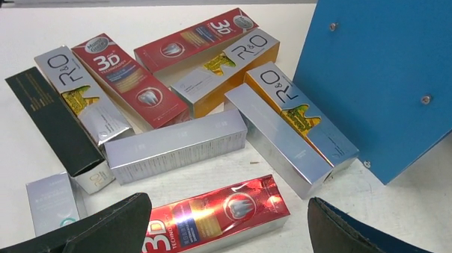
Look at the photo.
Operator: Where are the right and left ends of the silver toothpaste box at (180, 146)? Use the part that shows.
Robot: (245, 126) and (110, 167)
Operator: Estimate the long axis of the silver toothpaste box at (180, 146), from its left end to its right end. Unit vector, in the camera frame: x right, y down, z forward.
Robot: [0.93, -0.27, 0.24]
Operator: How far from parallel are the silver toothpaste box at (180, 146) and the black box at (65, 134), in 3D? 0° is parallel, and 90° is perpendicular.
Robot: 72 degrees.
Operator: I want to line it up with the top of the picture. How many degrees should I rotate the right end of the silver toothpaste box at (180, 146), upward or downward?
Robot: Turn it 17 degrees downward.
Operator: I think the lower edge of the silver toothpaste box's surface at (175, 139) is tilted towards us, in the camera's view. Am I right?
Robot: Yes.
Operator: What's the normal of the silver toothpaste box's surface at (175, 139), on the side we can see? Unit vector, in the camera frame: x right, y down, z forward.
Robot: [0.05, -0.58, -0.81]
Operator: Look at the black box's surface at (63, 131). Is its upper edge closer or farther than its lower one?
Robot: Farther.
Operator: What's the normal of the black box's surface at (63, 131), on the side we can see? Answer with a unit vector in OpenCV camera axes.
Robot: [0.01, -0.62, -0.79]
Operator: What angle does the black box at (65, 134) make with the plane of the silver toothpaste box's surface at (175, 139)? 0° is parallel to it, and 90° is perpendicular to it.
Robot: 2 degrees.
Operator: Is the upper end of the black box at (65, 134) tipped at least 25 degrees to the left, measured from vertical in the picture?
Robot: Yes.
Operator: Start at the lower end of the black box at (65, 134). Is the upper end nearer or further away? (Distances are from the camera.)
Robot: Further away.
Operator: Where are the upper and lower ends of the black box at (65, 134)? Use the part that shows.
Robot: (21, 72) and (102, 187)
